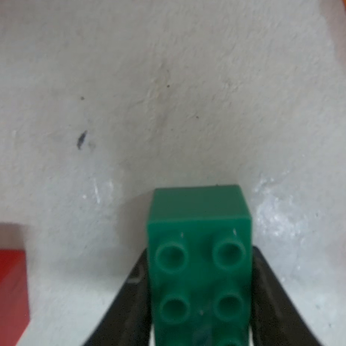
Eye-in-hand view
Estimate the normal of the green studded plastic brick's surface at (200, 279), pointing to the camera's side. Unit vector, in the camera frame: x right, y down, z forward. [-0.06, 0.35, -0.93]
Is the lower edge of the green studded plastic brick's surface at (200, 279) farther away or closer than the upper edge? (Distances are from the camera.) Farther away.
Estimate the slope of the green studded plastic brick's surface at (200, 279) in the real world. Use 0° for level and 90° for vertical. 4 degrees.
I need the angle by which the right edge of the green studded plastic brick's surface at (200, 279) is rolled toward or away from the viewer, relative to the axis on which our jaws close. 2 degrees away.
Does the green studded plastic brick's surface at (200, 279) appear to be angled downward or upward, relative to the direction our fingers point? Up.
